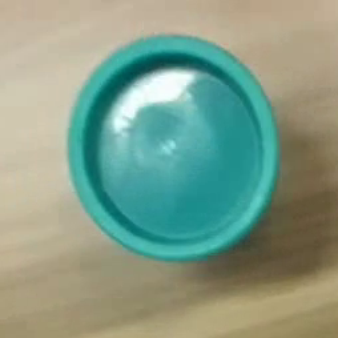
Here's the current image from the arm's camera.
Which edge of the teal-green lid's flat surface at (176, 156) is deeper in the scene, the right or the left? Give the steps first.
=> Normal (right, down, forward): [-0.22, -0.06, -0.97]
Result: left
